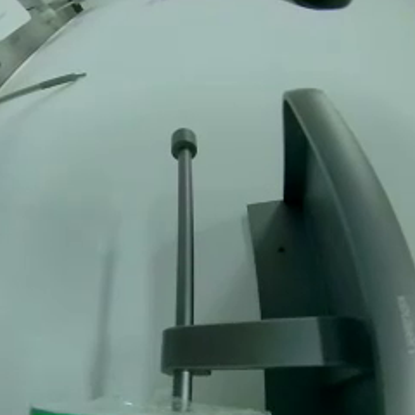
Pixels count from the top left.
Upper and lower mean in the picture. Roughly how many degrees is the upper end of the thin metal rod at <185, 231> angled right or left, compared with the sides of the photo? Left by 1°.
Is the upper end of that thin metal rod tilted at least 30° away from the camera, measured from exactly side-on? Yes.
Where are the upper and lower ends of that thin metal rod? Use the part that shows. <183, 128> and <185, 326>
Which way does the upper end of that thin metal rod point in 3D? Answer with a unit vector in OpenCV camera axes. [-0.05, -0.72, 0.69]
